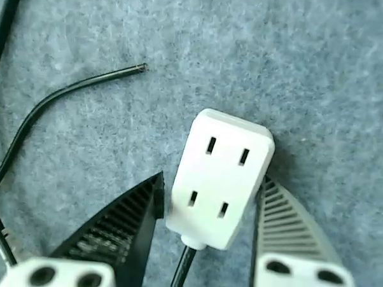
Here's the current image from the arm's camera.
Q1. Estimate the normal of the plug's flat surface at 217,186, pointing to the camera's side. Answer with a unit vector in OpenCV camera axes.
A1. (-0.28, 0.24, -0.93)

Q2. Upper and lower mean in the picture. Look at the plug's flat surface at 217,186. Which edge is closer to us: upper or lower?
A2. upper

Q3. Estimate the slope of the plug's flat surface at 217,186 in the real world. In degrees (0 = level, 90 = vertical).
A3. 7°

